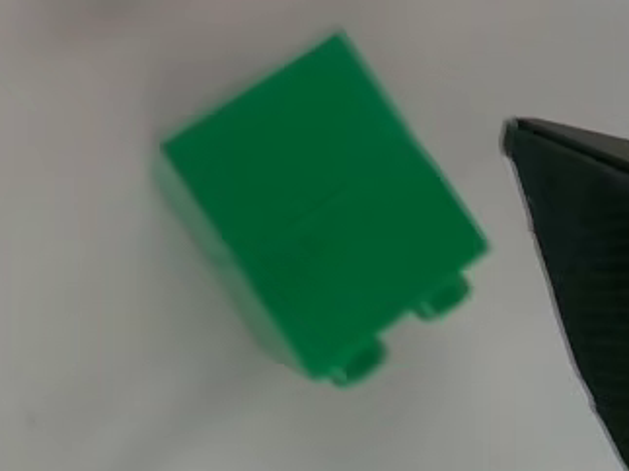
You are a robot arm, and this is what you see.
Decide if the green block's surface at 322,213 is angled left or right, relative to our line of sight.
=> Right.
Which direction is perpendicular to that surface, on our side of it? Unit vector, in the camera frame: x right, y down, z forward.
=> x=0.19, y=-0.02, z=-0.98
